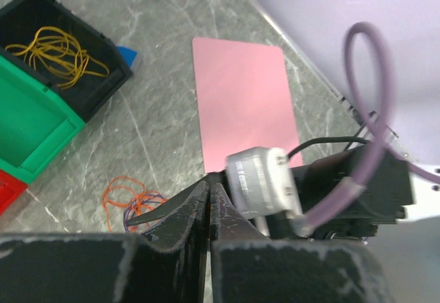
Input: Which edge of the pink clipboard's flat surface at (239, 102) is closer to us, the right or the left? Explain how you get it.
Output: Normal (right, down, forward): [0.31, -0.24, -0.92]
Result: The left edge
